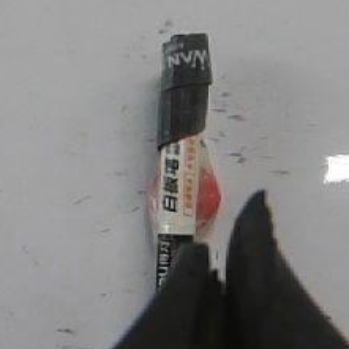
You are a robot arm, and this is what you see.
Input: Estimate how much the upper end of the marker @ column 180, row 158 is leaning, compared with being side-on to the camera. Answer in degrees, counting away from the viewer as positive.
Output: 1
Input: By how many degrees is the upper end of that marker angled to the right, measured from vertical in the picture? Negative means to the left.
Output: 5
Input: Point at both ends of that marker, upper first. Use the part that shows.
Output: column 191, row 32 and column 169, row 287
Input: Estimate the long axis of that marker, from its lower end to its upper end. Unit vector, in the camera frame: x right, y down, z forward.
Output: (0.08, -1.00, -0.01)
